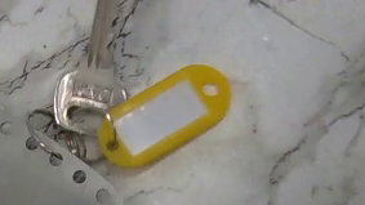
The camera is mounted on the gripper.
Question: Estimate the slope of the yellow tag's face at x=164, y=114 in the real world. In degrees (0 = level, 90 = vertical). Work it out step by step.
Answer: Normal (right, down, forward): (0.14, -0.34, -0.93)
Up: (0.12, -0.31, -0.94)
Result: 2 degrees.

